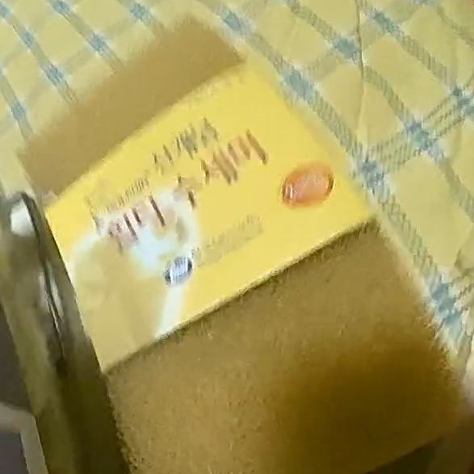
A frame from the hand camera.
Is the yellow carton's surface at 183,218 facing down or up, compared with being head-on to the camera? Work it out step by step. Normal (right, down, forward): (-0.28, -0.39, -0.88)
Result: Up.
